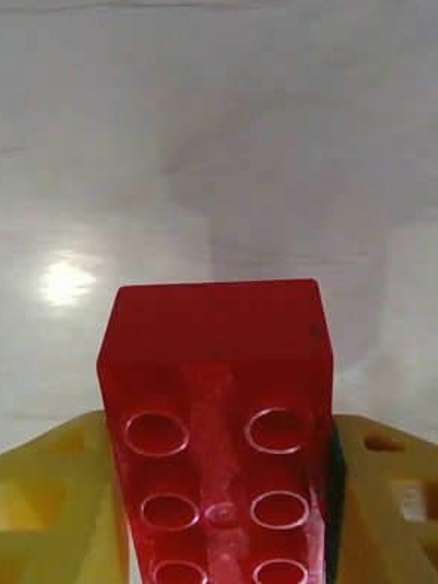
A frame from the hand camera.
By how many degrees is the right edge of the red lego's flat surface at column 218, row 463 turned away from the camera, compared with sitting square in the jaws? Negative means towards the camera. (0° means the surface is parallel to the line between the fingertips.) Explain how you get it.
Normal (right, down, forward): (-0.02, 0.47, -0.88)
Line between the fingertips: (1.00, -0.01, -0.01)
Result: -1
